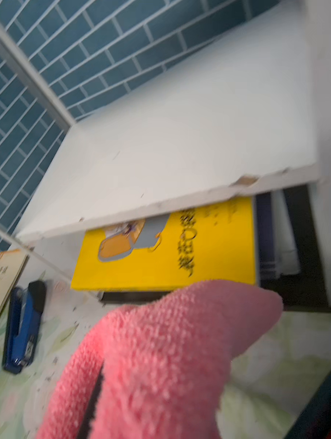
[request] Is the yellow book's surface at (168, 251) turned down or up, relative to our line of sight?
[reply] Up.
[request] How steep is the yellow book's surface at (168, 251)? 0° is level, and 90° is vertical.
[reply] 3 degrees.
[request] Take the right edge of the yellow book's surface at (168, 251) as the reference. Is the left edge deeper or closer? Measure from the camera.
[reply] Deeper.
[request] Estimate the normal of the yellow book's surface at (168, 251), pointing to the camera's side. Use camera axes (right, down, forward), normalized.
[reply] x=-0.44, y=-0.55, z=-0.71
